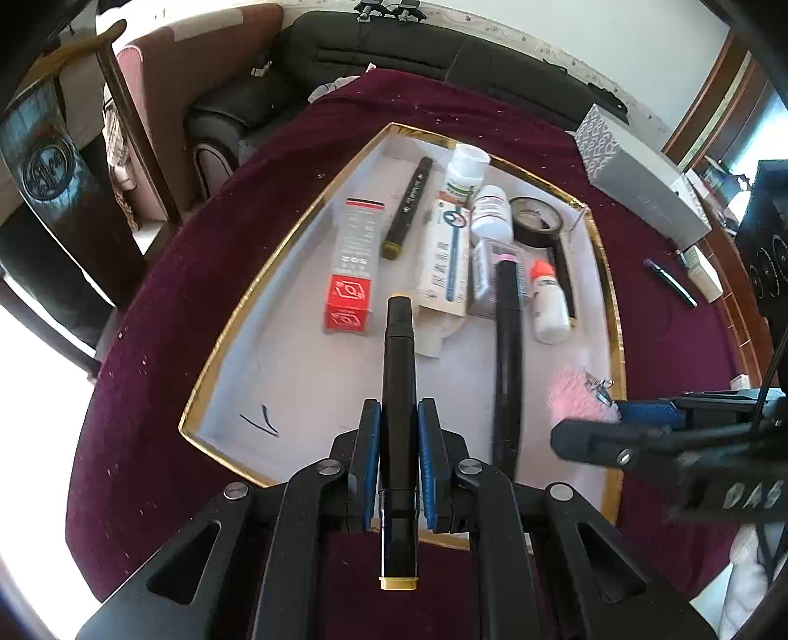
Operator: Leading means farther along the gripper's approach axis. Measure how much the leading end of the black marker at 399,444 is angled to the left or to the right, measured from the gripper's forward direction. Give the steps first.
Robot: Ends: upper 399,296; lower 399,590
Axis, lower to upper (right, down, forward): [0.01, -0.72, 0.69]
Fingers: [-0.01, -0.23, 0.97]
Result: 1° right.
